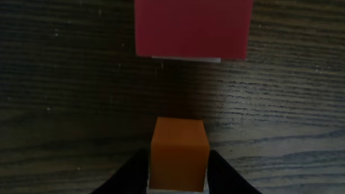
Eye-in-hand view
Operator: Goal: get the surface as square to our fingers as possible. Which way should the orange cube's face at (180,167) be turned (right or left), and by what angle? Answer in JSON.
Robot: {"turn": "left", "degrees": 4}
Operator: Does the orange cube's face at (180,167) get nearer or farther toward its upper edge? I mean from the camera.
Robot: nearer
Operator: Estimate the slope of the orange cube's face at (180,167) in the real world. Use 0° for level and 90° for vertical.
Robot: 4 degrees
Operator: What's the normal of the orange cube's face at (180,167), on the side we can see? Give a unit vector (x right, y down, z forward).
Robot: [-0.02, 0.23, -0.97]
